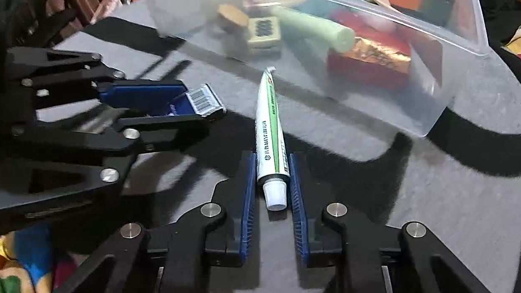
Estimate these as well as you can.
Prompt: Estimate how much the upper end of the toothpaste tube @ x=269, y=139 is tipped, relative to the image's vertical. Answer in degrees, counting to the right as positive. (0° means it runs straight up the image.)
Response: -5

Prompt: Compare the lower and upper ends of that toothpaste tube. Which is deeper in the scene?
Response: Upper.

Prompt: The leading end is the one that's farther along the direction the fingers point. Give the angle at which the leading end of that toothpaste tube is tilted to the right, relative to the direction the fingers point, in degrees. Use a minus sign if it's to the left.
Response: -5

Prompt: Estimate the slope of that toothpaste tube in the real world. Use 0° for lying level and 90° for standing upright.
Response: 1 deg.

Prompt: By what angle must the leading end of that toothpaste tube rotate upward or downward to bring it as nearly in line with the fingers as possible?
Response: Turn it 33 deg down.

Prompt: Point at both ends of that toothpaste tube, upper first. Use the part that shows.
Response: x=263, y=67 and x=276, y=210

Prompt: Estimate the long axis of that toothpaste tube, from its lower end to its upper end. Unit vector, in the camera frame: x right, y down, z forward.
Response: (-0.05, -0.85, 0.52)

